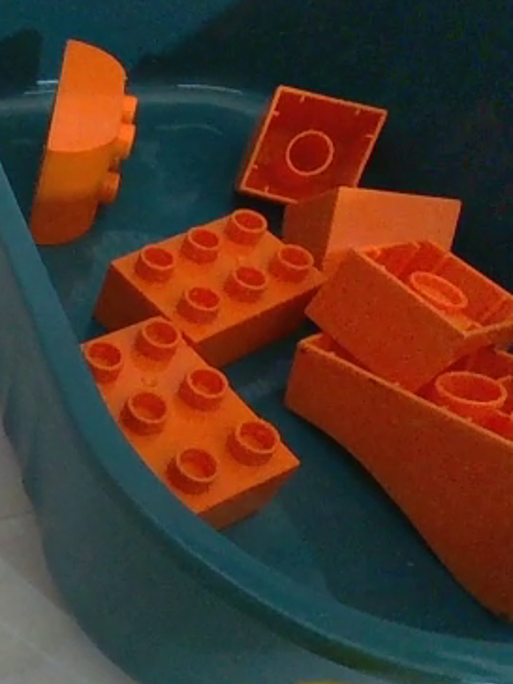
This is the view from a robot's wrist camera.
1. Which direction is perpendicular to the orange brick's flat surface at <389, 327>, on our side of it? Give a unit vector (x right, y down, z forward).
x=-0.59, y=0.09, z=-0.80
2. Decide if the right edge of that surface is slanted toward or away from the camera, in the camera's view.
Toward the camera.
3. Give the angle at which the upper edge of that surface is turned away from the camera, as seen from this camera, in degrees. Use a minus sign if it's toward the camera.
-5
